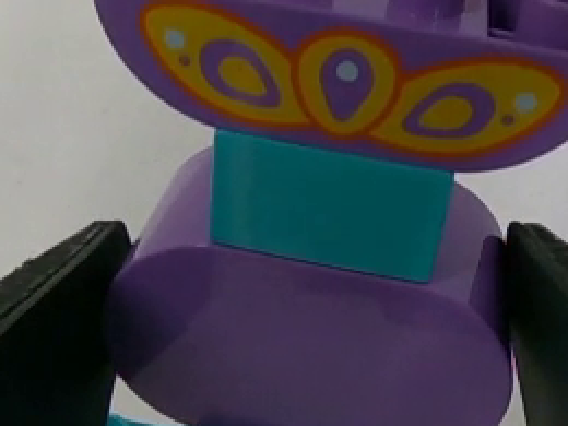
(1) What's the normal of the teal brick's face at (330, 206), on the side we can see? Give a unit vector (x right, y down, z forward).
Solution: [-0.19, 0.59, -0.79]
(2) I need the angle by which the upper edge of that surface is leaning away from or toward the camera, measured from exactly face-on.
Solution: 36 degrees toward the camera
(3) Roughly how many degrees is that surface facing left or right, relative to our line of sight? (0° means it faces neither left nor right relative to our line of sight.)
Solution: 11 degrees left
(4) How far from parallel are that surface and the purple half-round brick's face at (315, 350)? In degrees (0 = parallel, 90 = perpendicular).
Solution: 4 degrees
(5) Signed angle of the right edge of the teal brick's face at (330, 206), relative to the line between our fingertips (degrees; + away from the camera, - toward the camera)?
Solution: -8
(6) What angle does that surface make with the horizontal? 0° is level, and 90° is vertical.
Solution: 35 degrees
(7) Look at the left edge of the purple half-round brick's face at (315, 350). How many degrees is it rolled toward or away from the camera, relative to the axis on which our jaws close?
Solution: 8 degrees away from the camera
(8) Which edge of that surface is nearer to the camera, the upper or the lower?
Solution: the upper edge
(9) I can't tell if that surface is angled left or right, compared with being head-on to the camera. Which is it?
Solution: left
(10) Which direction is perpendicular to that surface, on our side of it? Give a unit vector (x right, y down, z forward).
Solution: [-0.19, 0.53, -0.82]
